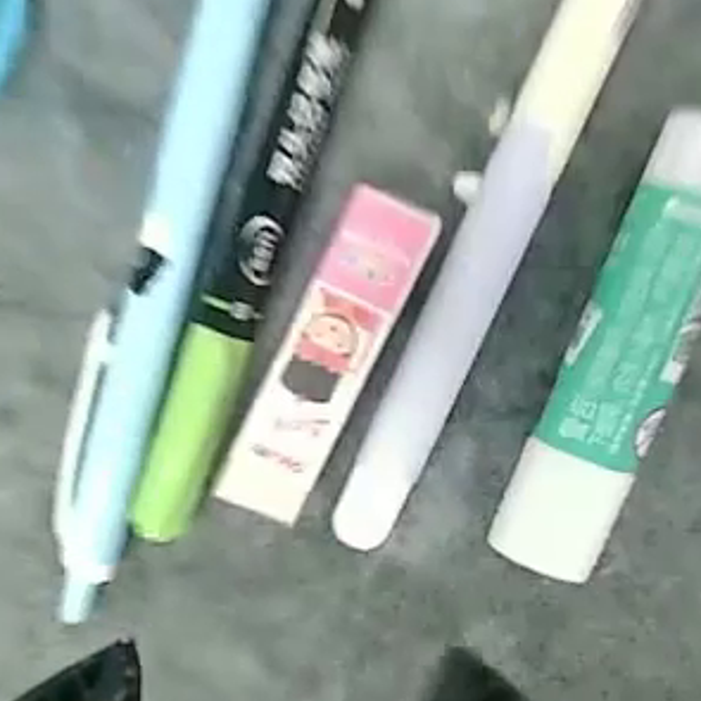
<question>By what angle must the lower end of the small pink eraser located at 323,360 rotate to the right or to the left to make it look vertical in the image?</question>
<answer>Turn it 25 deg right.</answer>
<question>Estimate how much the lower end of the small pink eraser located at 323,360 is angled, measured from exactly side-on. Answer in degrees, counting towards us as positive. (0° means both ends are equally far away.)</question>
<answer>-3</answer>
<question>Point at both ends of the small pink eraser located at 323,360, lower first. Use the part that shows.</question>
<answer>252,514 and 398,197</answer>
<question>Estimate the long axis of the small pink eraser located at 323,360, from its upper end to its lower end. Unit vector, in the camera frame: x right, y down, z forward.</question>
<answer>[-0.42, 0.91, 0.03]</answer>
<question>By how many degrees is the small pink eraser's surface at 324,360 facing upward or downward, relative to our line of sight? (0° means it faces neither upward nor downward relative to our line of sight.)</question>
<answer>5 deg down.</answer>
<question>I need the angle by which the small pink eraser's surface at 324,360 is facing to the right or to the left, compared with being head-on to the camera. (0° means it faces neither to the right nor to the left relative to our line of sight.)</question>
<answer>5 deg right.</answer>
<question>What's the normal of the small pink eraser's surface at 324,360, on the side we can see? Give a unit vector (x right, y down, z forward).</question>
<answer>[0.12, 0.08, -0.99]</answer>
